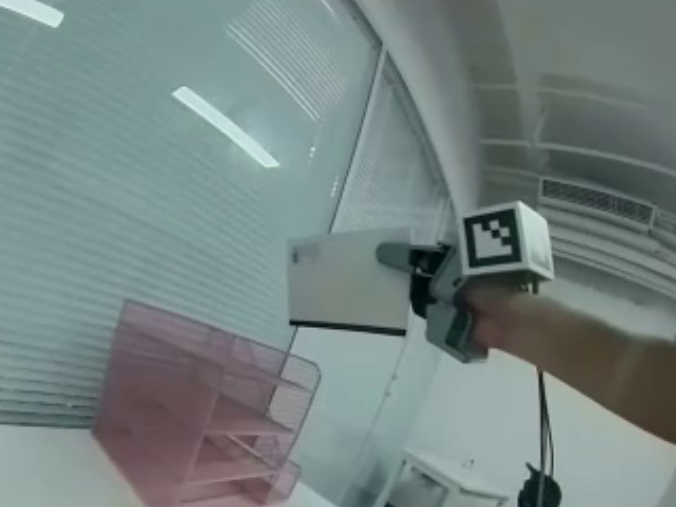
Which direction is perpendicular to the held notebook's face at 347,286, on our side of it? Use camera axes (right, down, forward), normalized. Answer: [-0.51, -0.19, -0.84]
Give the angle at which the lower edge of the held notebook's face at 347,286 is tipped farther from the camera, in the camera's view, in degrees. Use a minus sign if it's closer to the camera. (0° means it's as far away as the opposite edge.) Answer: -8
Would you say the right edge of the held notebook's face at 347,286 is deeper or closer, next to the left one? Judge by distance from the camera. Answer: Closer.
